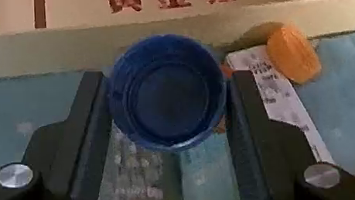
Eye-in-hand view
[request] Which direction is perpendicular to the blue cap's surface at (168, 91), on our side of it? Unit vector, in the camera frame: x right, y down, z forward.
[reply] (0.03, -0.03, -1.00)
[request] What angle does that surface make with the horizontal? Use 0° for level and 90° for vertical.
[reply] 32°
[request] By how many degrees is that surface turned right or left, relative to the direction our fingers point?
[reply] 0°
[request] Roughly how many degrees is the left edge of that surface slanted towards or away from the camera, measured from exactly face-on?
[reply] towards the camera by 1°
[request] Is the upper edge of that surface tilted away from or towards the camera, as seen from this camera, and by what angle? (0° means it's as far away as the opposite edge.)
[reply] away from the camera by 3°
